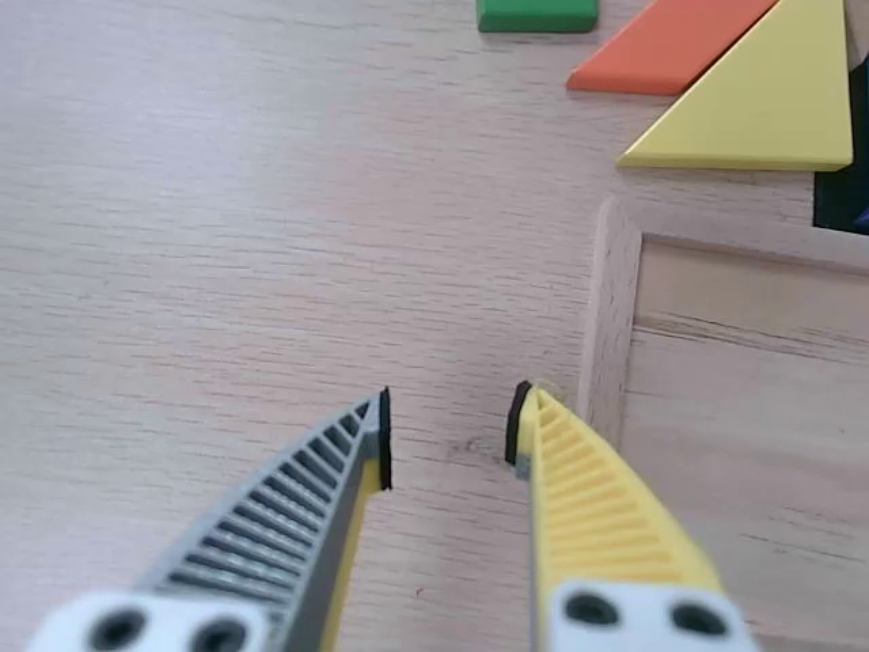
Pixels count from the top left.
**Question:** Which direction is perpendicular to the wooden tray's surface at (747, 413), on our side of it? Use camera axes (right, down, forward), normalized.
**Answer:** [0.08, -0.10, -0.99]

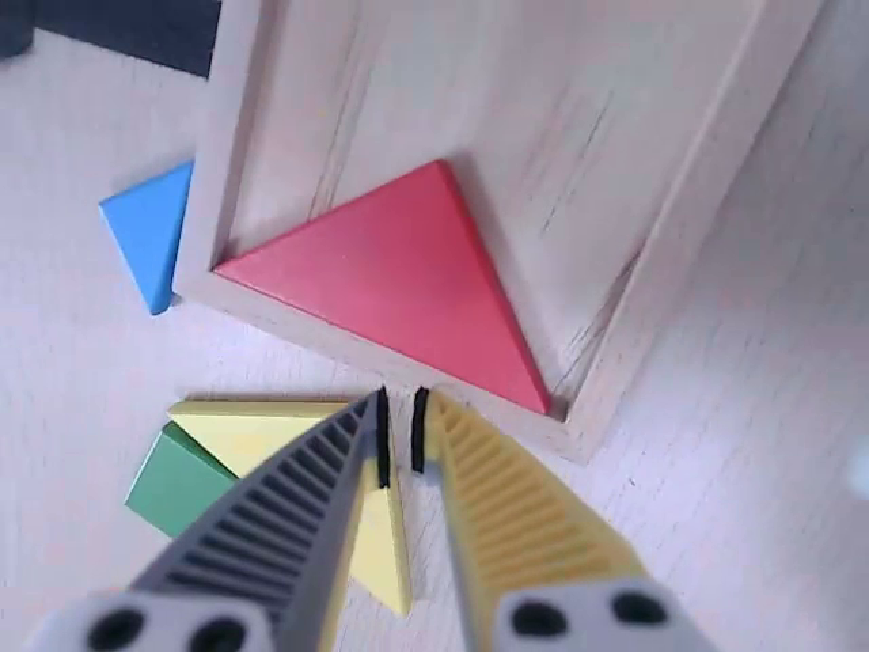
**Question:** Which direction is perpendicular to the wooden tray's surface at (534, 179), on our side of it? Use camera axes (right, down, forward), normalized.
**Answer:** [-0.19, 0.28, -0.94]

